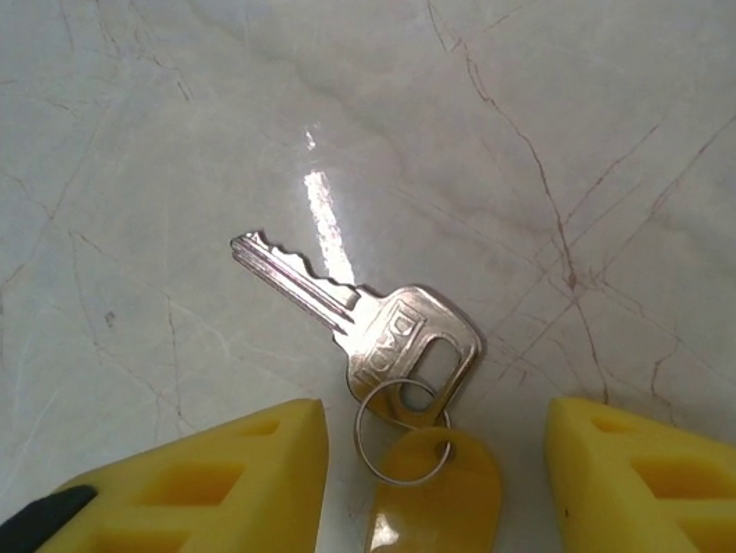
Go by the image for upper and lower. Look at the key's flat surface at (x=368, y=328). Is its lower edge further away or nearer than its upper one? Further away
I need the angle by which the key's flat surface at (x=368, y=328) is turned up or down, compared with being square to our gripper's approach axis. 27° up
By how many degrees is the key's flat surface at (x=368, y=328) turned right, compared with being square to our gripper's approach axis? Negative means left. -16
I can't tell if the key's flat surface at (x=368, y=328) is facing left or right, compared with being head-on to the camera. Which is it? Left
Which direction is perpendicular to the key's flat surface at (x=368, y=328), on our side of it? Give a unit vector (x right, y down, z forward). x=-0.36, y=0.09, z=-0.93
